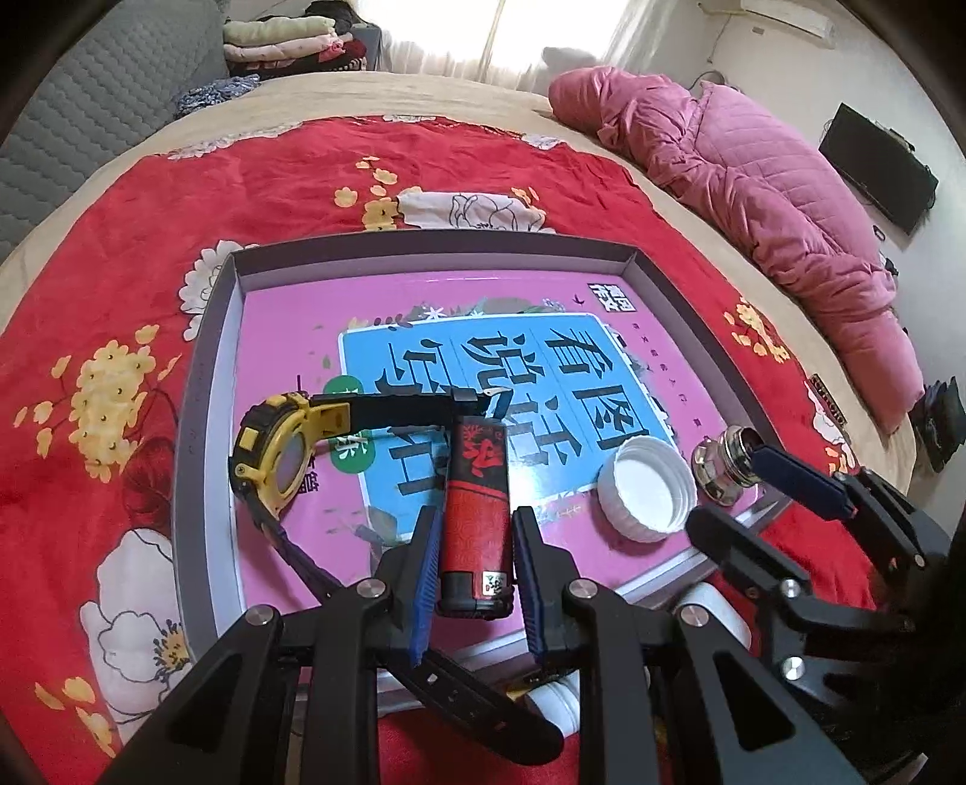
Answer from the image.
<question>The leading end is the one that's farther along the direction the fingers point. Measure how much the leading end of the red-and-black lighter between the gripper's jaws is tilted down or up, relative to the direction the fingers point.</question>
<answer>Up by 35°.</answer>
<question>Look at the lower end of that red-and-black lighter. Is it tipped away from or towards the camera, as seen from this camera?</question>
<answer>Towards.</answer>
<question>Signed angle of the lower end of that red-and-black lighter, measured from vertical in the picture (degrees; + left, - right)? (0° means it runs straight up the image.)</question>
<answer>2</answer>
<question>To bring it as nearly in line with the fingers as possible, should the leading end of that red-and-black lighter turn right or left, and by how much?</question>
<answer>Turn it left by 2°.</answer>
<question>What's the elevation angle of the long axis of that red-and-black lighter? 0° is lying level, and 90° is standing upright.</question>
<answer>6°.</answer>
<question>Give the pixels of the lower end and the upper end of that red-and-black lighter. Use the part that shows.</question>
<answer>(473, 619) and (480, 416)</answer>
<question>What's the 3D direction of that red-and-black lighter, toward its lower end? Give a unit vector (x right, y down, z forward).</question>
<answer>[-0.02, 0.72, -0.69]</answer>
